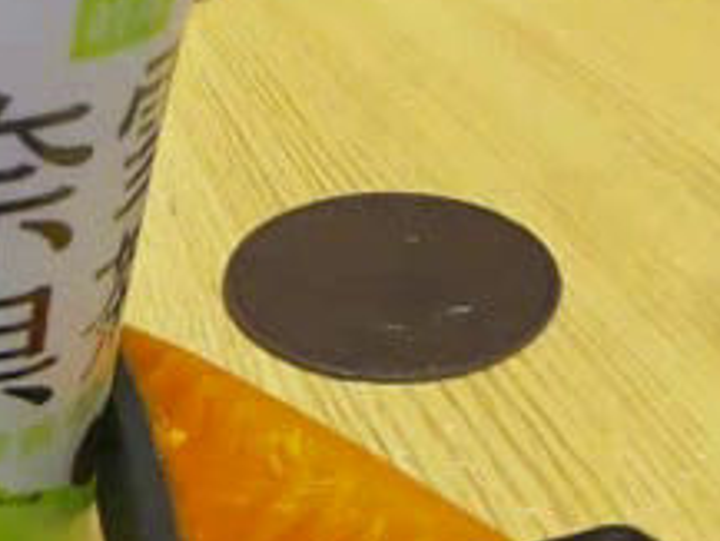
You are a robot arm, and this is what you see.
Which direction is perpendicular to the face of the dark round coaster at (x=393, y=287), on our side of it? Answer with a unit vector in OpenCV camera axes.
[0.05, -0.73, -0.68]
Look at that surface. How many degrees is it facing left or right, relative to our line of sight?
Right by 6°
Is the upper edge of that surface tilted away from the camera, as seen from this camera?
Yes
